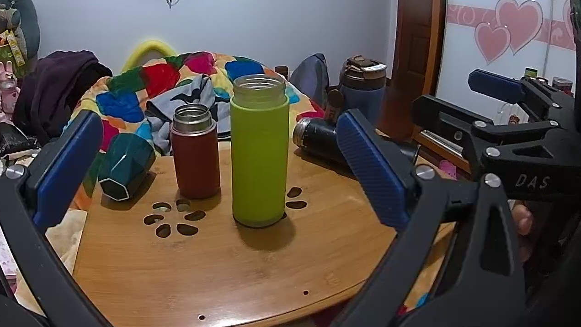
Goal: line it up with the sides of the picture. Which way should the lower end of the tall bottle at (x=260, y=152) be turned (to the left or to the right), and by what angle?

Turn it 1° right.

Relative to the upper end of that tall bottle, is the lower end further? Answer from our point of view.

Yes.

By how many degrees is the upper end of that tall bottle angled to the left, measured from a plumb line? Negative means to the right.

1

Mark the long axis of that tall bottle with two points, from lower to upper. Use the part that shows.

(x=258, y=228) and (x=260, y=74)

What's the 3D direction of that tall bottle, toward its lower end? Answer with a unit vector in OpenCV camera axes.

(-0.04, 0.85, 0.53)

